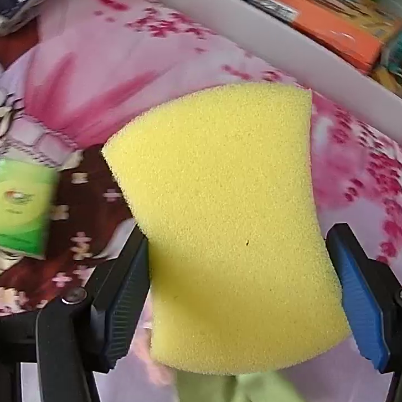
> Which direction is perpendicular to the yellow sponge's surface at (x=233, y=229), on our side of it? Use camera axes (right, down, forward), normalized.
x=-0.28, y=0.01, z=-0.96
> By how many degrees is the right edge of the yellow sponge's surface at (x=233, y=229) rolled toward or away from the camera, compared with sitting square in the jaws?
10° toward
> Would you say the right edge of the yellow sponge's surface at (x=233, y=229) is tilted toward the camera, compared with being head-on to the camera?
Yes
